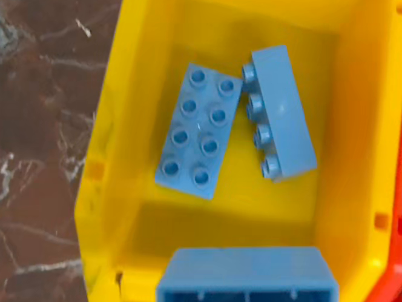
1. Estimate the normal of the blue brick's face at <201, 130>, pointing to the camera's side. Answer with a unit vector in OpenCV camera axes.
[-0.02, -0.16, -0.99]
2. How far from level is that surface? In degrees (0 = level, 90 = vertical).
2°
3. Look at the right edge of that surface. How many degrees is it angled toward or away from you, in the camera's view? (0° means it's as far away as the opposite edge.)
toward by 1°
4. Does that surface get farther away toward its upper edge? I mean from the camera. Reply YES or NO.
YES
